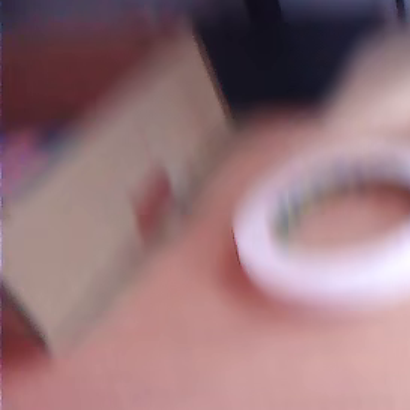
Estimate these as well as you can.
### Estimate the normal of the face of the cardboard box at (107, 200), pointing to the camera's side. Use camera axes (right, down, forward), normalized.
x=0.86, y=-0.01, z=-0.51

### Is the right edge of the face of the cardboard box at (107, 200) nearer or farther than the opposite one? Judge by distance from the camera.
farther

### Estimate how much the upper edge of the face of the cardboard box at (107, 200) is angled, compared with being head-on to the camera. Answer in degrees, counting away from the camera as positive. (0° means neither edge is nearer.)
1

